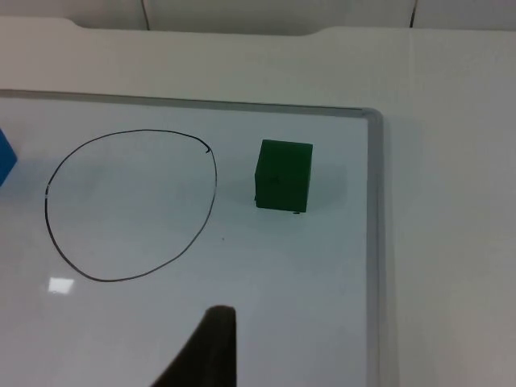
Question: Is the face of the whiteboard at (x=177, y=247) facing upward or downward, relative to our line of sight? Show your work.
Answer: Normal (right, down, forward): x=-0.05, y=-0.68, z=-0.74
Result: Upward

